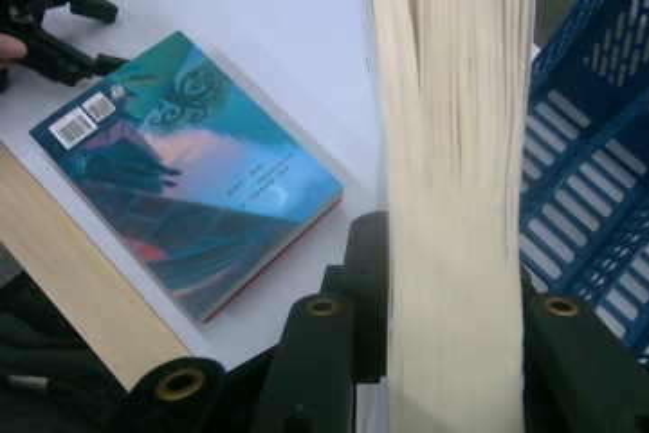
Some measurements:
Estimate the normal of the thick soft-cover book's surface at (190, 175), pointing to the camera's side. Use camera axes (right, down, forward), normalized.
[-0.08, -0.28, -0.96]
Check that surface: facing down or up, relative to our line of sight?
Up.
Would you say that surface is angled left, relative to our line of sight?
Yes.
